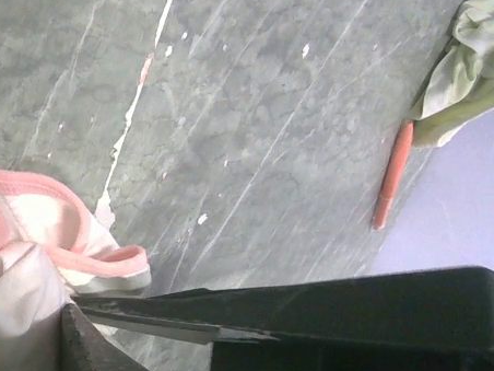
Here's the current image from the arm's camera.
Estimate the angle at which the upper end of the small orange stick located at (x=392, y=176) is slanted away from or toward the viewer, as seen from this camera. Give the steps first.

Ends: upper (x=410, y=121); lower (x=376, y=229)
Axis, lower to upper (right, down, forward): x=-0.02, y=-0.70, z=-0.71
Result: toward by 44°

